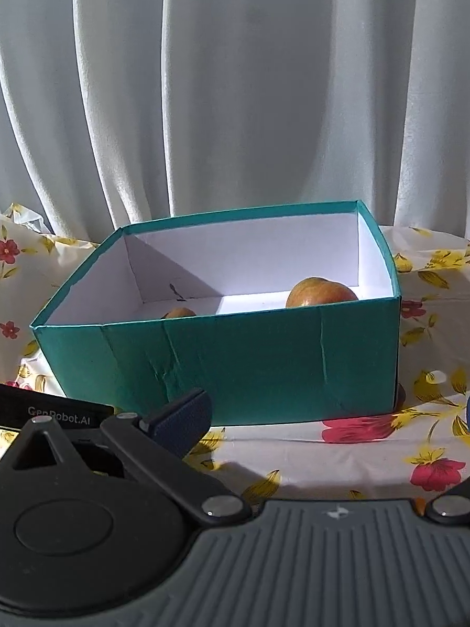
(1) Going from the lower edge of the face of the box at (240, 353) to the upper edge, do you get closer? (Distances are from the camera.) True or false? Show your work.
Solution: Normal (right, down, forward): [-0.12, 0.56, -0.82]
Result: true
